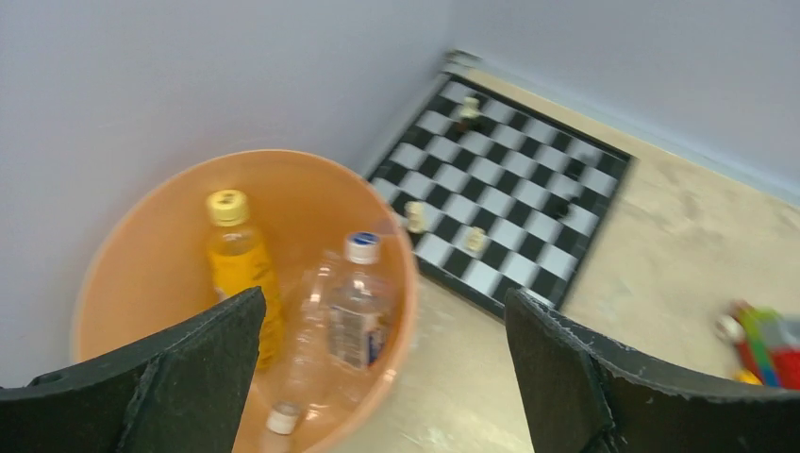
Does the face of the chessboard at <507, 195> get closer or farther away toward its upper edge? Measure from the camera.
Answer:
Farther away
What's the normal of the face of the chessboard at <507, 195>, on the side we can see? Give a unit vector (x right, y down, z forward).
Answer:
[-0.03, -0.42, -0.91]
